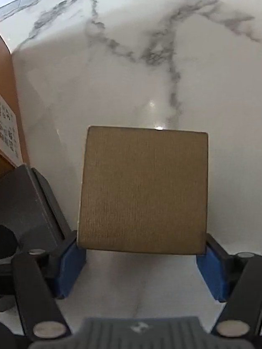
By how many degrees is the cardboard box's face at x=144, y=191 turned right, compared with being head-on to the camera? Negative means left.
-2

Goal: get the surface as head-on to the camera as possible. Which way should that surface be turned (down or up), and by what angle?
turn it down by 6 degrees

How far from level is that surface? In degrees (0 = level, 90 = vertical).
23 degrees

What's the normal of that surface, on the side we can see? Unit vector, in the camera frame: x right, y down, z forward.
x=-0.08, y=-0.16, z=-0.98

